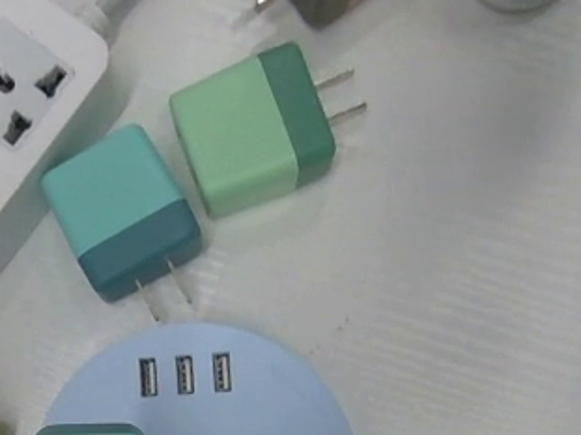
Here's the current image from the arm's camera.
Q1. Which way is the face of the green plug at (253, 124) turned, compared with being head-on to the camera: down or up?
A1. up

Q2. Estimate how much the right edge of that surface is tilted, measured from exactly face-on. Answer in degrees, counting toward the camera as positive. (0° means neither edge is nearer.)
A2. 0

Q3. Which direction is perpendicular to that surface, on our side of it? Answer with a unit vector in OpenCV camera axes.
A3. x=0.05, y=-0.28, z=-0.96

